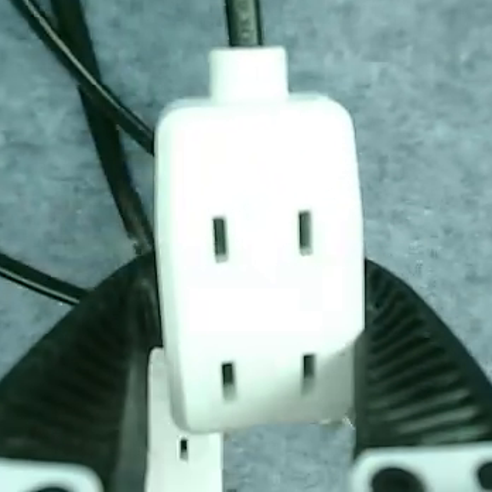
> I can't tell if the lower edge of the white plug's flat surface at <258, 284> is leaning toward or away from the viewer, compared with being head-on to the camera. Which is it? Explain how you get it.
Normal (right, down, forward): [0.07, 0.31, -0.95]
Result: Away from the viewer.
